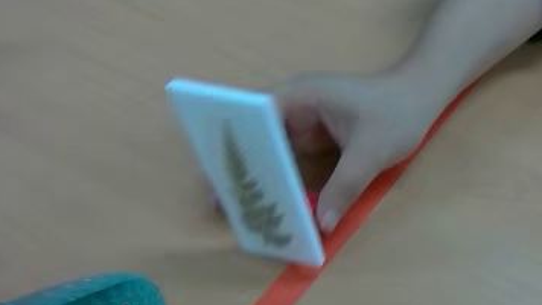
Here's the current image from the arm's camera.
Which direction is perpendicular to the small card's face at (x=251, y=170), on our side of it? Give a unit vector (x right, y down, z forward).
x=-0.43, y=0.61, z=-0.67
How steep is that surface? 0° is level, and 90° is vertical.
85 degrees
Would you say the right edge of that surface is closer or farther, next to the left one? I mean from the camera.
closer
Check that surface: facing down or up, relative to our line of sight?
down
